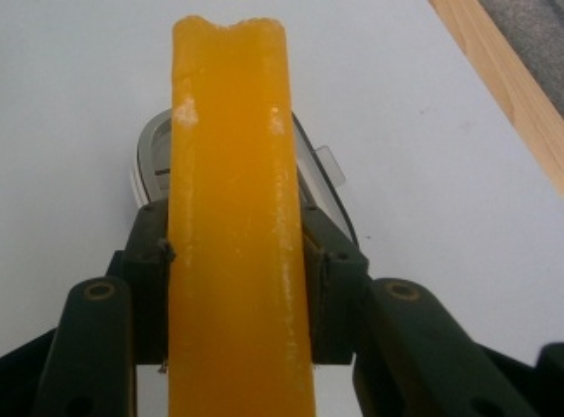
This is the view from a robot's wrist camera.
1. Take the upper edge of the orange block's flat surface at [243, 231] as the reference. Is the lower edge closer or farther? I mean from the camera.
Closer
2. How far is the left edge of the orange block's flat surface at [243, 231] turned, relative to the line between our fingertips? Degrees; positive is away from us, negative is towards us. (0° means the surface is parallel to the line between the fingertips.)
4
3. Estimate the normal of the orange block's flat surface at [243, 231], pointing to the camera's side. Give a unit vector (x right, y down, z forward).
x=0.16, y=-0.20, z=-0.97
